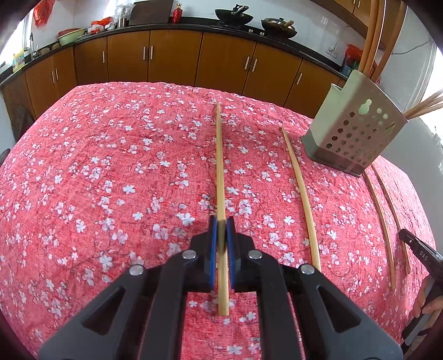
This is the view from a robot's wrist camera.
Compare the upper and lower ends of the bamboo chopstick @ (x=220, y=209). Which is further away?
The upper end
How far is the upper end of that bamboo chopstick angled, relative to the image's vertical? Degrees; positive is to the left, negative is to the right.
2
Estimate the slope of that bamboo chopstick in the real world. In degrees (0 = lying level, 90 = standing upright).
1 deg
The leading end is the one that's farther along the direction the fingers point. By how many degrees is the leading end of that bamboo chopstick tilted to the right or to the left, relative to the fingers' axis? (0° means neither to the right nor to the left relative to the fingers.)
1 deg to the left
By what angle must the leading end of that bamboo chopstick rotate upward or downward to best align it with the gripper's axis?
Turn it 35 deg downward
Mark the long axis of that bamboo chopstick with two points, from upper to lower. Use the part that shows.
(x=218, y=102) and (x=224, y=315)
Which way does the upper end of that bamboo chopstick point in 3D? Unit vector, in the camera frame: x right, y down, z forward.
(-0.03, -0.77, 0.64)
